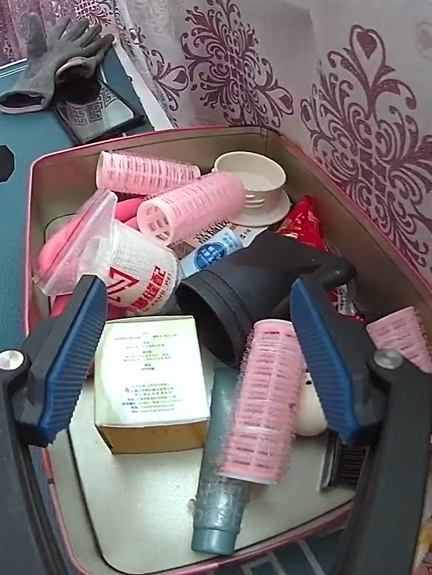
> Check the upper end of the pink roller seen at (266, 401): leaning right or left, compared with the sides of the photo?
Right.
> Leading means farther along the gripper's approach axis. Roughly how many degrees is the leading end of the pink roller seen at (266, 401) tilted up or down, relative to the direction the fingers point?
Up by 32 deg.
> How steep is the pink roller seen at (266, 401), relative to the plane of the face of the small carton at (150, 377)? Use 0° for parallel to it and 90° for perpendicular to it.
10 deg.
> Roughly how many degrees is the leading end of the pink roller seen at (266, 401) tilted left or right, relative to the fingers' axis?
Right by 15 deg.
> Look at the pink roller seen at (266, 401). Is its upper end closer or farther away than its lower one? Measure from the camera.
Farther away.
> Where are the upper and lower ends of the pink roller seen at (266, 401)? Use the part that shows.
(280, 320) and (250, 481)
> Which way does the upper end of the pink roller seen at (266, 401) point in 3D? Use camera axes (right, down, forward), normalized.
x=0.20, y=-0.86, z=0.46
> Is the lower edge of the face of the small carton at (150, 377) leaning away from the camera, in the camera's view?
No.
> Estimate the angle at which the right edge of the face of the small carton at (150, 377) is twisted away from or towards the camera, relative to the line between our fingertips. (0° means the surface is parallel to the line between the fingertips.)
Away by 1 deg.
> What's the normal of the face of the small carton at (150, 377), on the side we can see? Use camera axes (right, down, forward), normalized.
x=0.06, y=-0.61, z=-0.79
